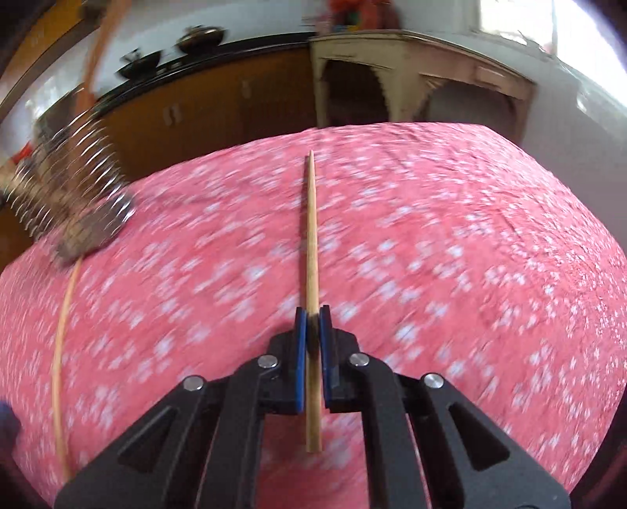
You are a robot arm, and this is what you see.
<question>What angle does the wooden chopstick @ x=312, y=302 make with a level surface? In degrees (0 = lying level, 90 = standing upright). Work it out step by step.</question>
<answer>Ends: upper x=311, y=150; lower x=313, y=452
Axis, lower to upper (right, down, forward): [-0.01, -0.77, 0.63]
Up: [-0.05, -0.65, -0.76]
Result: 1 degree</answer>
